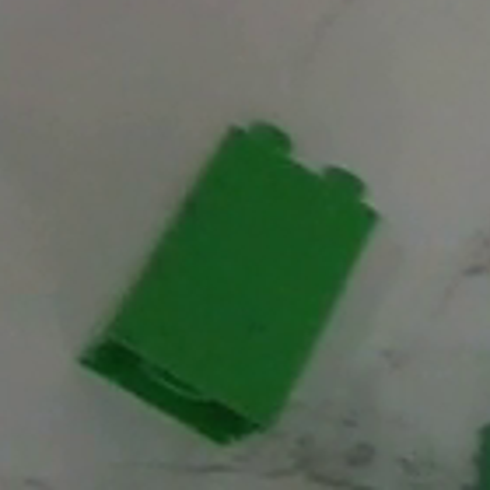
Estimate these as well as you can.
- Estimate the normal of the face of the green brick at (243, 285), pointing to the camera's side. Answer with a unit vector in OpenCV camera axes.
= x=0.24, y=-0.17, z=-0.96
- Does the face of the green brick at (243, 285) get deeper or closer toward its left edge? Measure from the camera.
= closer
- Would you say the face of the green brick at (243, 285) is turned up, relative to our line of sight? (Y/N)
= Y
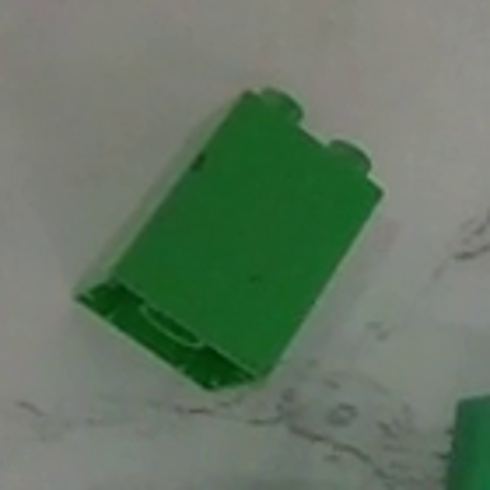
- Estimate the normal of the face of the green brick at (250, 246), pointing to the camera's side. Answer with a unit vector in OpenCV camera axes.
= x=0.28, y=-0.12, z=-0.95
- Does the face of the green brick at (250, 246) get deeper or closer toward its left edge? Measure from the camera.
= closer
